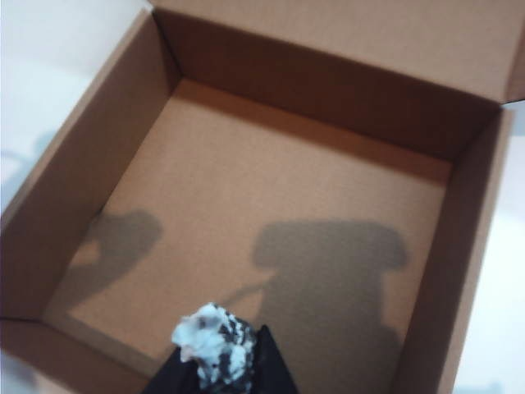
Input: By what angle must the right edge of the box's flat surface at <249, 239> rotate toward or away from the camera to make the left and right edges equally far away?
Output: turn it away from the camera by 7 degrees
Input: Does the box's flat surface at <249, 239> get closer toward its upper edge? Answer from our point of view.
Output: no
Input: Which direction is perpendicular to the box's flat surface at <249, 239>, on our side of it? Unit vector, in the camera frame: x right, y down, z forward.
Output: [-0.09, -0.34, -0.94]
